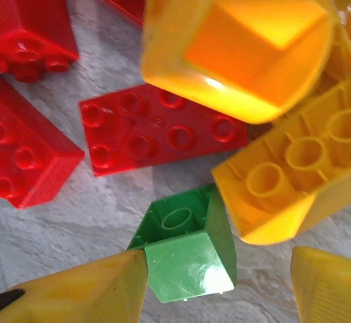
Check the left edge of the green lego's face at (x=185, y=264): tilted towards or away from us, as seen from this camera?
away
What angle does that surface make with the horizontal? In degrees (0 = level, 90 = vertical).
19°
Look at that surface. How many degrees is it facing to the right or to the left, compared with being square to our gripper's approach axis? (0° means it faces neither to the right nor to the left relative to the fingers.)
left by 5°
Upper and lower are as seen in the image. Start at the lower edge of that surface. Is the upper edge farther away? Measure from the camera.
nope
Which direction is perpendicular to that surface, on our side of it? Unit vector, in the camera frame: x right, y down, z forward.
[-0.23, 0.38, -0.90]
